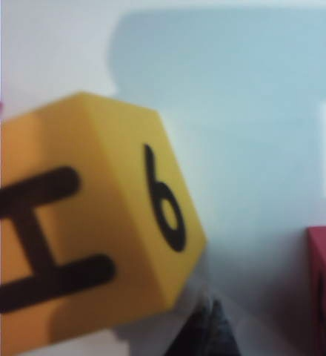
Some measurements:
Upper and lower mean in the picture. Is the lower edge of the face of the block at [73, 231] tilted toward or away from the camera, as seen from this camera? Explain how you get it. Normal (right, down, forward): (-0.28, 0.07, -0.96)
Result: away
